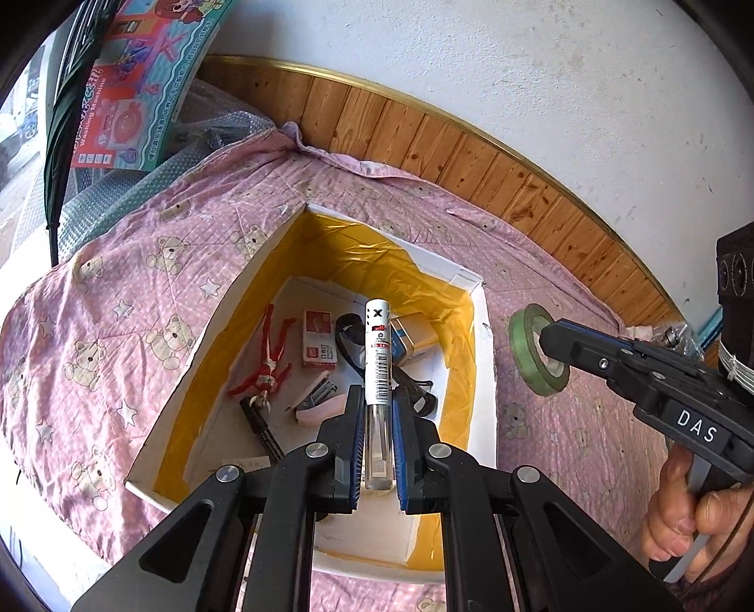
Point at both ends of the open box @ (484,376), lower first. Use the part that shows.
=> (482,468) and (479,285)
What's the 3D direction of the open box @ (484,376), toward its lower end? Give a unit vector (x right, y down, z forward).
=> [-0.20, 0.70, -0.69]
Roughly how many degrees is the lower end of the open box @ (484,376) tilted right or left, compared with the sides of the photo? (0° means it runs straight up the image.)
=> 1° right.
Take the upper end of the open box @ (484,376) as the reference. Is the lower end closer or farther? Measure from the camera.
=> Closer.
